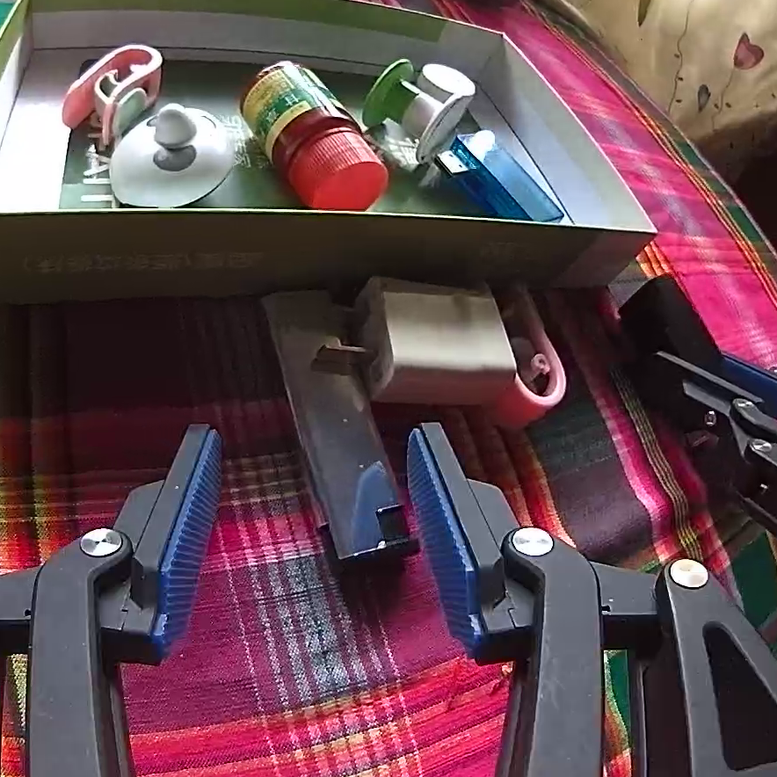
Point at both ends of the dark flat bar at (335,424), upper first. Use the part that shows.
(291,289) and (379,559)
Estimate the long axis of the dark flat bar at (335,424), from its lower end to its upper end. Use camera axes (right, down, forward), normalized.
[-0.34, -0.88, 0.34]
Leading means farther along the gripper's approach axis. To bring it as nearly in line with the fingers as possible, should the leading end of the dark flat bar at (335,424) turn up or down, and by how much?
Turn it 41 deg down
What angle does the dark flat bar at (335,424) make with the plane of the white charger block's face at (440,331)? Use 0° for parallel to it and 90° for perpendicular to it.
0 deg
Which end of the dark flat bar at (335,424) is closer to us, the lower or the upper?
The lower end
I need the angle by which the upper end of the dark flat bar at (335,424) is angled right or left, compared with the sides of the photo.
18 deg left
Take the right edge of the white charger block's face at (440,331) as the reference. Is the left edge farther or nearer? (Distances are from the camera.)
Nearer
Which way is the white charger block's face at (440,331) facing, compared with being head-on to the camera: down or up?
Up
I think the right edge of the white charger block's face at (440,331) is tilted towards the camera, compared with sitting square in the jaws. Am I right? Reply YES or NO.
NO
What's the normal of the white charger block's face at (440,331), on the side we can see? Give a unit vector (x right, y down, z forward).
[0.42, -0.46, -0.79]
